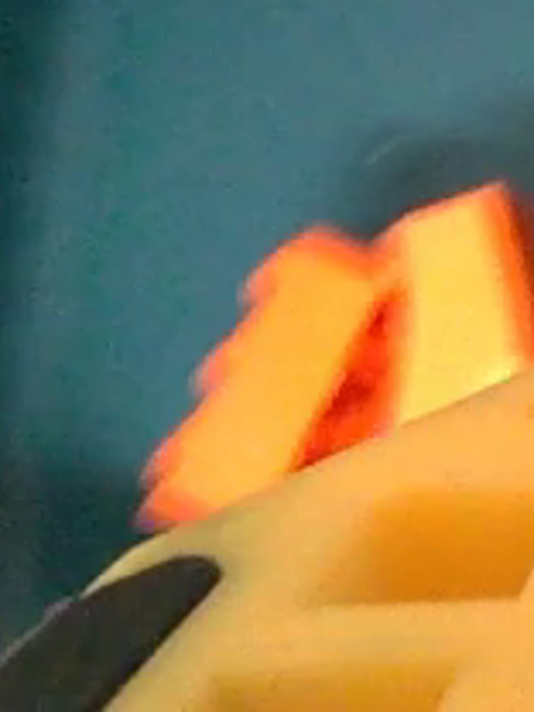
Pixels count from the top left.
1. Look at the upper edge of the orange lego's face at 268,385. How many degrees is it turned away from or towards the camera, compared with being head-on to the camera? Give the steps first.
Normal (right, down, forward): [-0.45, -0.06, -0.89]
Result: 3 degrees away
